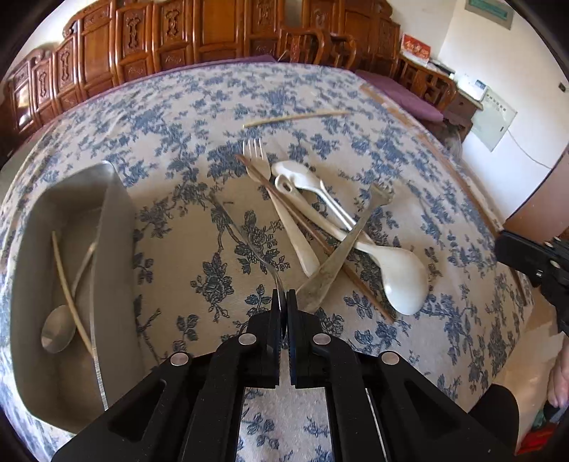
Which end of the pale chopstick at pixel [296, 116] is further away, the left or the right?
right
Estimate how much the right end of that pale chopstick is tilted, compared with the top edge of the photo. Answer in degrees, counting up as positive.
7
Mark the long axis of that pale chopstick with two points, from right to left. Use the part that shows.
[350, 112] and [242, 126]
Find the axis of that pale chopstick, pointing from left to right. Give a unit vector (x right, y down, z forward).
x=0.84, y=-0.37, z=0.39
